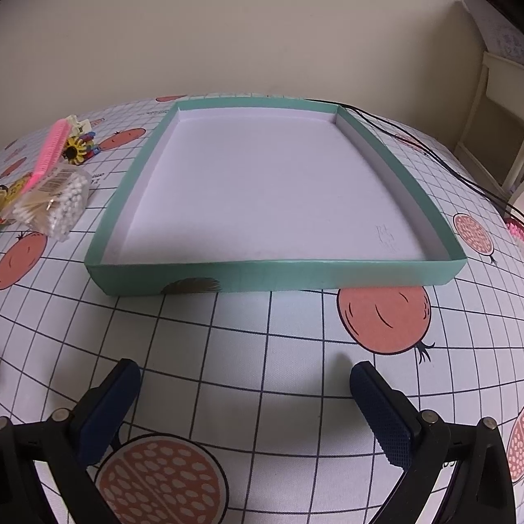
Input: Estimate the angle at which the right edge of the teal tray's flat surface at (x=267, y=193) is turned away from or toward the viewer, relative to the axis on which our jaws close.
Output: 0°
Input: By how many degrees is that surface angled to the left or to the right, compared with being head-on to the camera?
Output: 7° to the right
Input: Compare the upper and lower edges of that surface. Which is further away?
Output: the upper edge
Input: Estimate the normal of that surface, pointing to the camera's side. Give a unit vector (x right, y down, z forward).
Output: (0.07, -0.62, -0.79)
